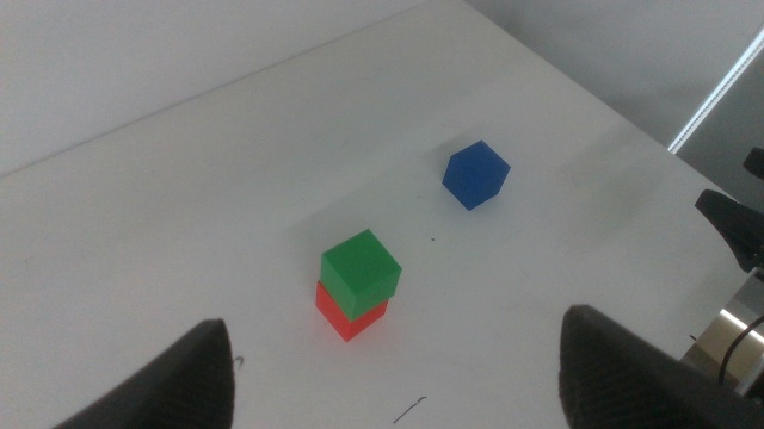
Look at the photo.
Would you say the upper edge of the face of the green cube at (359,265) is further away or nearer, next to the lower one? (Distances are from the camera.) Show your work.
Normal (right, down, forward): [0.14, -0.54, -0.83]
Result: further away
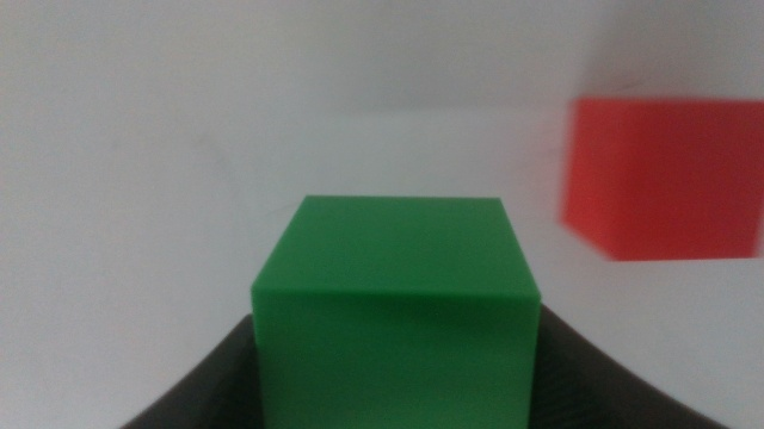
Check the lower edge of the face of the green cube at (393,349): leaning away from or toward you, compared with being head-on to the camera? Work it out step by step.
Normal (right, down, forward): [0.00, 0.22, -0.98]
Result: away from me
